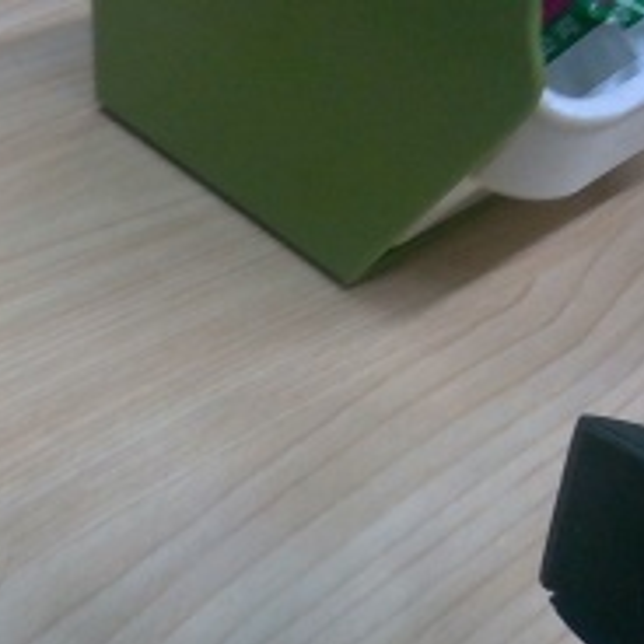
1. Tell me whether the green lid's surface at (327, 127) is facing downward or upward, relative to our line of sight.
Downward
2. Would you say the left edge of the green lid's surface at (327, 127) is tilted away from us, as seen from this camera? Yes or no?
Yes
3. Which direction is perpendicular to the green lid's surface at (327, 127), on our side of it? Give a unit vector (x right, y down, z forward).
[-0.69, 0.39, -0.61]
